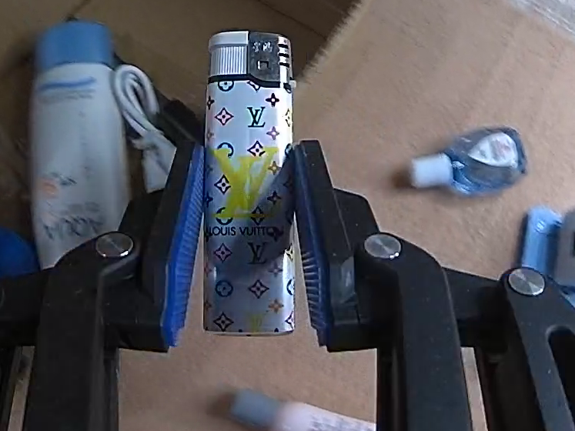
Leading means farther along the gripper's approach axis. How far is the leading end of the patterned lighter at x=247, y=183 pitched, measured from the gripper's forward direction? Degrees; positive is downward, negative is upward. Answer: -57
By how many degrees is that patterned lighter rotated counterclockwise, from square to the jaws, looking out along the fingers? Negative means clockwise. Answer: -2
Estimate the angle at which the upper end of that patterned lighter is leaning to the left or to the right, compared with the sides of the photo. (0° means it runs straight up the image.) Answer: Right by 2 degrees.
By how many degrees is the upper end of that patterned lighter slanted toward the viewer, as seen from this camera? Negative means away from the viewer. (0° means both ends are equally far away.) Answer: 0
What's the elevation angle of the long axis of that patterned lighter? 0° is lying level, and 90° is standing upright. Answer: 18 degrees.
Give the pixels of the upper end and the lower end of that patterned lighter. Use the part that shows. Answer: x=251, y=30 and x=243, y=335
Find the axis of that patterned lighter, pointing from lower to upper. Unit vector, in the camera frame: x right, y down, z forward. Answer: [0.01, -1.00, -0.06]
